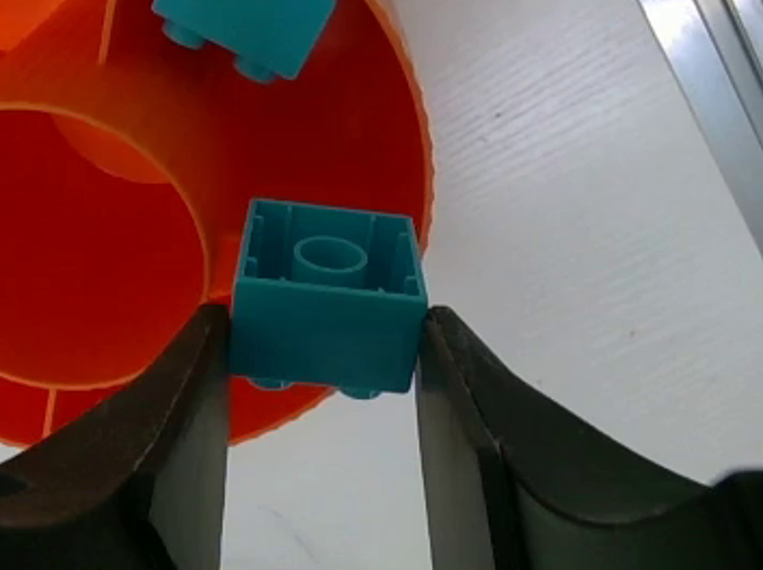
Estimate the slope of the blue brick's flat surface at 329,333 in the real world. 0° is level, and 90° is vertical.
5°
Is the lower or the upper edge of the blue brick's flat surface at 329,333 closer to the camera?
the upper edge
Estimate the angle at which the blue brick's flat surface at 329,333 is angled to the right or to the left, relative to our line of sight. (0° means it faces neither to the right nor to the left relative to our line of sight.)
to the right by 1°
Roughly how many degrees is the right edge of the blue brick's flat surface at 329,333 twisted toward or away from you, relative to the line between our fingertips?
away from me by 1°
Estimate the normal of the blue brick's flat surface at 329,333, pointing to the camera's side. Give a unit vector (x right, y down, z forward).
(0.07, 0.46, -0.88)
